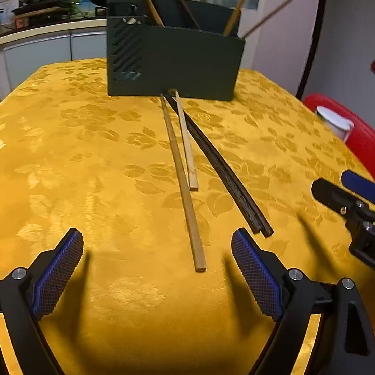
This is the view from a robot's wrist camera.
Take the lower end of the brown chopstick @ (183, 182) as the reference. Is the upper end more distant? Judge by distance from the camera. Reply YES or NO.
YES

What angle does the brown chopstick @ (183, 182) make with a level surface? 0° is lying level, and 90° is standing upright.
2°.

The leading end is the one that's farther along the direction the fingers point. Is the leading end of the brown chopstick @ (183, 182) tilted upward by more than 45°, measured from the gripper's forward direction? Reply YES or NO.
NO

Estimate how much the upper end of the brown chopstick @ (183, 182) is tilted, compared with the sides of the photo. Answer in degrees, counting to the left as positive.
13

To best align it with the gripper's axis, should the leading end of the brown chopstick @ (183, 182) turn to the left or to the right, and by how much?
Turn it 4° to the right.

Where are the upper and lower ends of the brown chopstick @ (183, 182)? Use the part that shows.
(160, 94) and (201, 271)

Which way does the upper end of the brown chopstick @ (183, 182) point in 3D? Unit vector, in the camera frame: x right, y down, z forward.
(-0.18, -0.72, 0.67)

